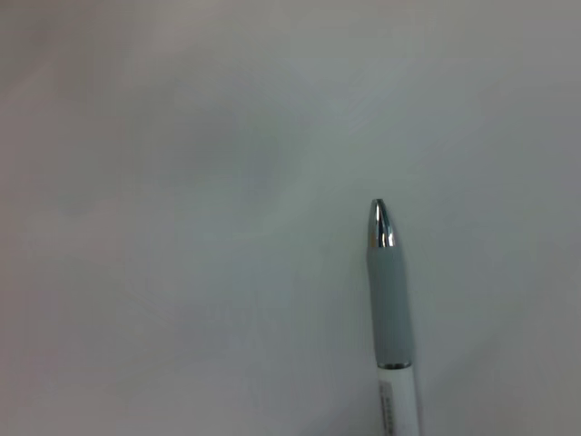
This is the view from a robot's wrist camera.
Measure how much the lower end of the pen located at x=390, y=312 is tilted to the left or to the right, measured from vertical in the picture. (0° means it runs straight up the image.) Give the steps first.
Ends: lower x=403, y=435; upper x=380, y=198
Result: right by 6°
